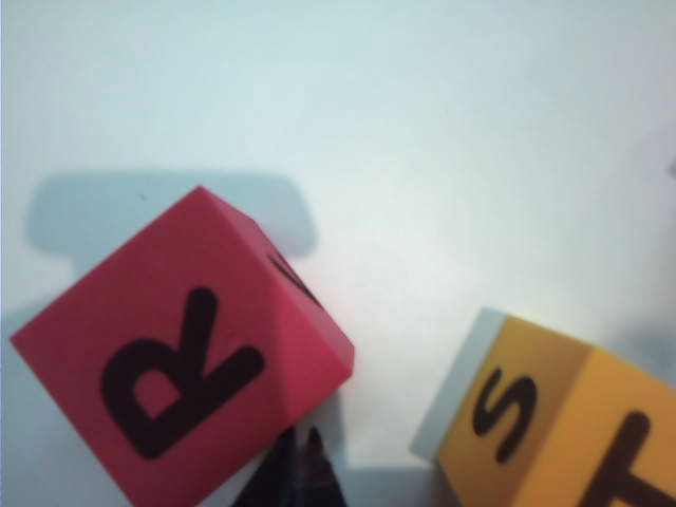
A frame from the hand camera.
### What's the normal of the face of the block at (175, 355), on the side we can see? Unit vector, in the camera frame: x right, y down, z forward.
x=0.01, y=0.00, z=-1.00

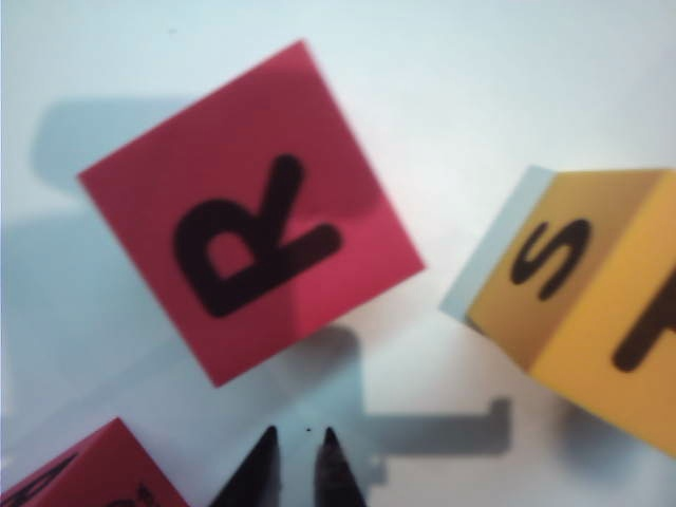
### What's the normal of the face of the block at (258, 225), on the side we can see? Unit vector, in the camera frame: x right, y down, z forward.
x=0.00, y=0.15, z=-0.99

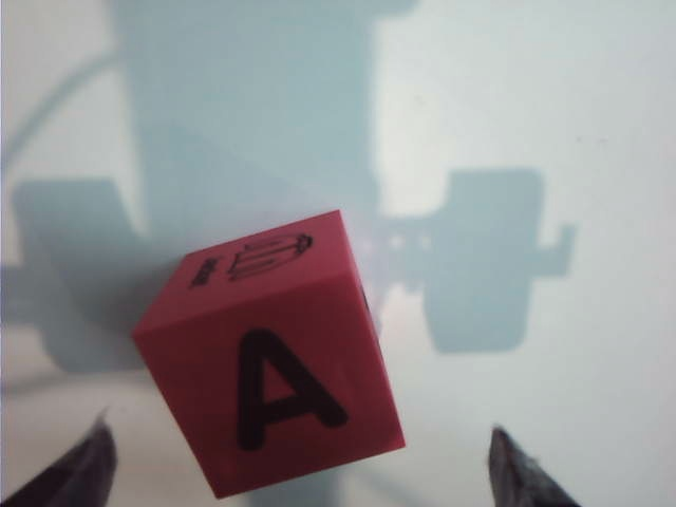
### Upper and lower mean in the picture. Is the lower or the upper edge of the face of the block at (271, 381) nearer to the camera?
the upper edge

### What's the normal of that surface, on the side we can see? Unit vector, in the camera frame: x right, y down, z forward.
x=0.05, y=0.31, z=-0.95

